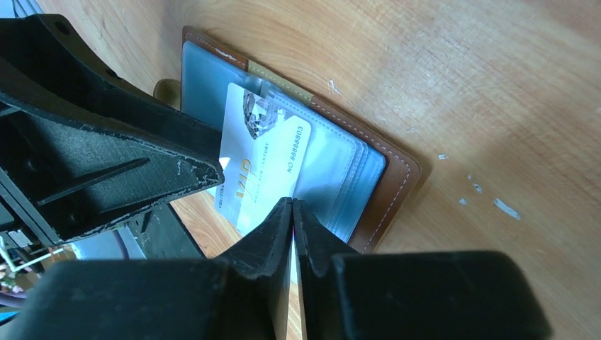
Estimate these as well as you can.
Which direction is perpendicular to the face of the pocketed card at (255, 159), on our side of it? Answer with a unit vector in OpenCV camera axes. (-0.56, 0.29, -0.78)
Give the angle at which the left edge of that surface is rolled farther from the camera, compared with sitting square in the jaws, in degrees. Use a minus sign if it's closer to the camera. 34
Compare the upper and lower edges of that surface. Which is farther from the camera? The lower edge
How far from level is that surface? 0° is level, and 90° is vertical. 6°
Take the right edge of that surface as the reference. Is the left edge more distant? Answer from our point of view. Yes
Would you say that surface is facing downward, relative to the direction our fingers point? No
